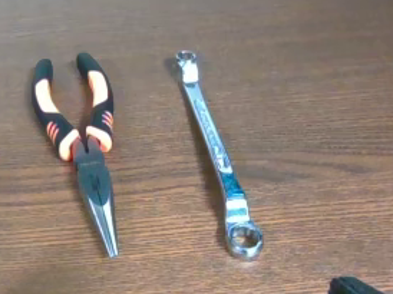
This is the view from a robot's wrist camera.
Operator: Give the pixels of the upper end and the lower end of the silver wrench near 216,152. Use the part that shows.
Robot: 178,52 and 255,258
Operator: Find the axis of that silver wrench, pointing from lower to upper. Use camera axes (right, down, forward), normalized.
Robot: x=-0.24, y=-0.73, z=0.64
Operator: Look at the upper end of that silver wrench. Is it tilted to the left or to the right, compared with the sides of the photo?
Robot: to the left
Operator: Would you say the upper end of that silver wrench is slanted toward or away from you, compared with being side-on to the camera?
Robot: away from me
